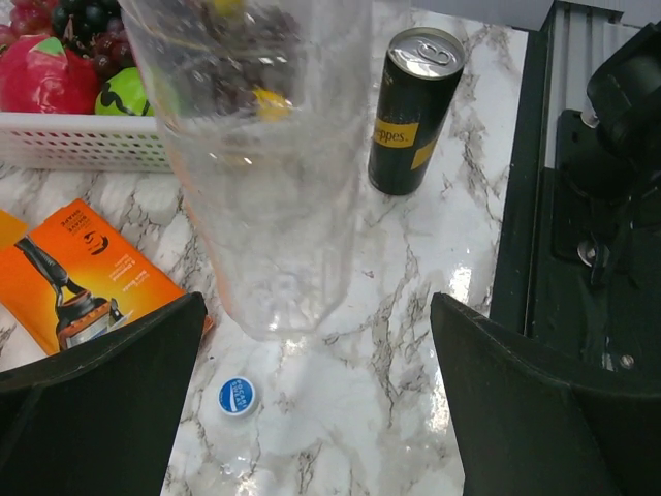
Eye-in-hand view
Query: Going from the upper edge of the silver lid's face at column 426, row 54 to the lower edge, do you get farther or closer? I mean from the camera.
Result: closer
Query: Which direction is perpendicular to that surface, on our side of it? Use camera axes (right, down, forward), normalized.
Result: [0.04, -0.44, -0.90]
